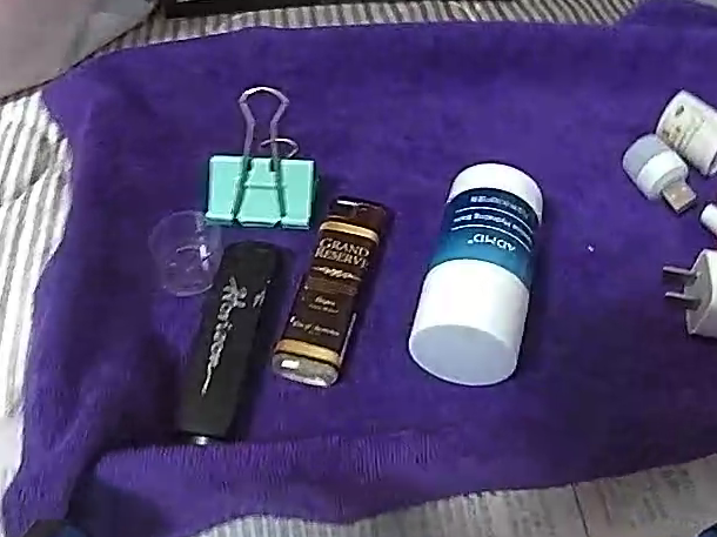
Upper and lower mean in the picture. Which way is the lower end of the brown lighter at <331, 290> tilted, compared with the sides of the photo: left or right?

Left.

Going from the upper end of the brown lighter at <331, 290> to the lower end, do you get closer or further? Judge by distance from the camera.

Closer.

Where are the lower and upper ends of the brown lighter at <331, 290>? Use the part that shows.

<301, 383> and <361, 198>

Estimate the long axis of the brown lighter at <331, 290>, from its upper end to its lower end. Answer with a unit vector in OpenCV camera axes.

x=-0.23, y=0.76, z=-0.61

